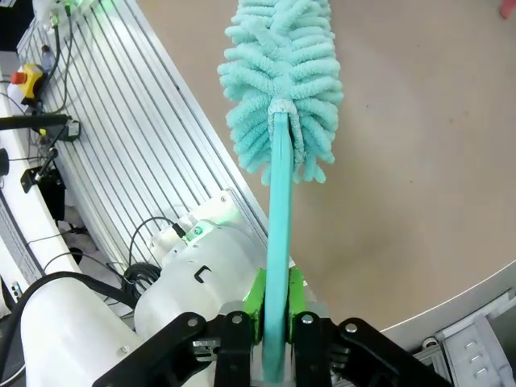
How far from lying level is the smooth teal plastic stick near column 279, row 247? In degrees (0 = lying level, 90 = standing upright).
24°.
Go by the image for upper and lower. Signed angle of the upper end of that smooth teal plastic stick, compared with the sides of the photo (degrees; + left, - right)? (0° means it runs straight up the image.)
-3
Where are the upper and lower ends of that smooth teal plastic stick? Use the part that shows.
column 283, row 113 and column 270, row 382
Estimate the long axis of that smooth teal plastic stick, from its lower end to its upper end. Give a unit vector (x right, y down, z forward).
x=0.05, y=-0.98, z=0.18
